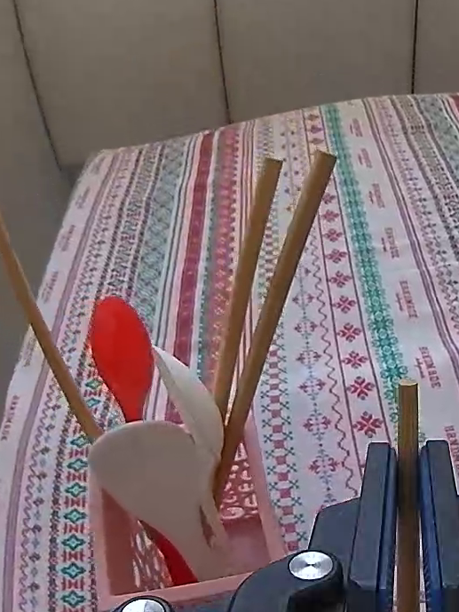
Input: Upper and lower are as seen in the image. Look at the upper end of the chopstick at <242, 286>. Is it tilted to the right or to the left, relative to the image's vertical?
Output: To the right.
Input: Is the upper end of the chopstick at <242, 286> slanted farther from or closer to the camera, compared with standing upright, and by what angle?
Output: 31° farther from the camera.
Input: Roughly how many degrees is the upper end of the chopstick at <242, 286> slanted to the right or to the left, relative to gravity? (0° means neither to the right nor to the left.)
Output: 28° to the right.
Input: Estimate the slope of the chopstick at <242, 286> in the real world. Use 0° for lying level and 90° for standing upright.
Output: 51°.
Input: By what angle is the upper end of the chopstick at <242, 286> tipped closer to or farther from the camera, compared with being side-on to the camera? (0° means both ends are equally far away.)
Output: 10° closer to the camera.
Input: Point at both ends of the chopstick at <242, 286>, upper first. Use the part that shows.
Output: <274, 157> and <217, 416>
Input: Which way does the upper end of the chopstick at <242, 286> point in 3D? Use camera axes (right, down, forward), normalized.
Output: [0.20, -0.96, -0.20]
